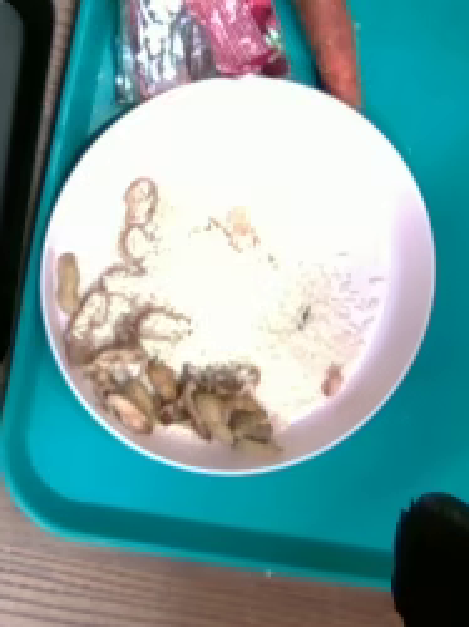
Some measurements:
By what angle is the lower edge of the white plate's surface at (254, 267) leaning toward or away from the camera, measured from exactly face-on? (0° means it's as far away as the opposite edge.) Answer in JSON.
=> {"direction": "away", "degrees": 8}
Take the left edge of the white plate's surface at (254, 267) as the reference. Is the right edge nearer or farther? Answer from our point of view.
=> Farther.
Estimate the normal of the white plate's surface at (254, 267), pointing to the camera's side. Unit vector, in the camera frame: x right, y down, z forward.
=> [0.34, 0.19, -0.92]
